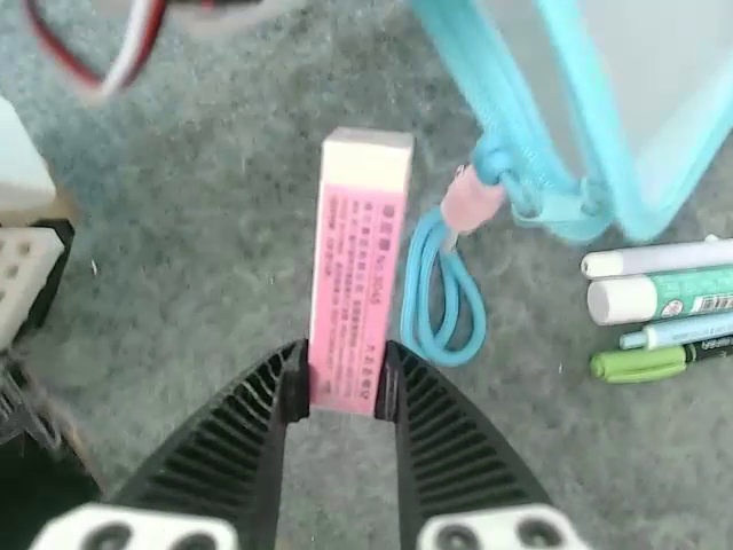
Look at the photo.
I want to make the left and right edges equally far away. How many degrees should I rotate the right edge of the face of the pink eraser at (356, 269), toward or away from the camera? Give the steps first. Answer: Normal (right, down, forward): (-0.10, 0.44, -0.89)
Result: Turn it 7 deg away from the camera
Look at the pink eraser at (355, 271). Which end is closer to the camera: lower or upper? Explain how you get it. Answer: Ends: lower (342, 413); upper (368, 130)
Axis, upper to lower (right, down, forward): (-0.09, 0.89, 0.45)
Result: The upper end
